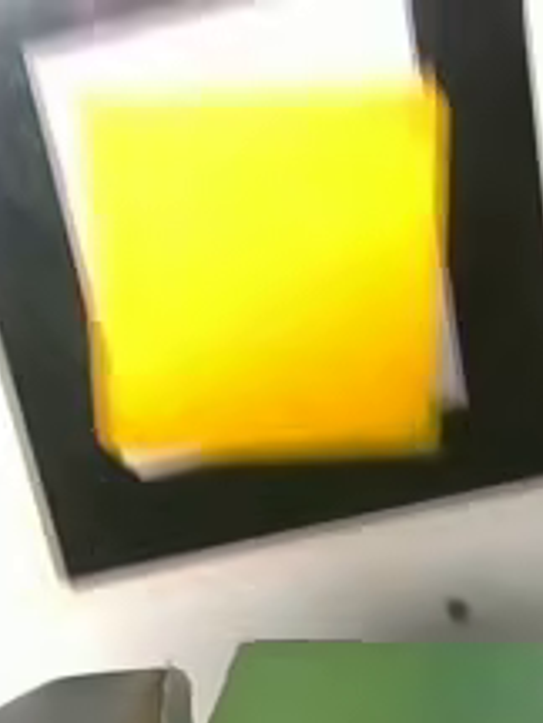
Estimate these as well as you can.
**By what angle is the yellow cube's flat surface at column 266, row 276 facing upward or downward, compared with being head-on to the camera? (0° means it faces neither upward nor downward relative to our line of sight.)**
Downward by 4°

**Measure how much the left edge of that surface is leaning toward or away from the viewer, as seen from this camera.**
Toward the viewer by 2°

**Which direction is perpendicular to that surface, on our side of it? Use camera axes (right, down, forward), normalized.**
(0.04, 0.13, -0.99)

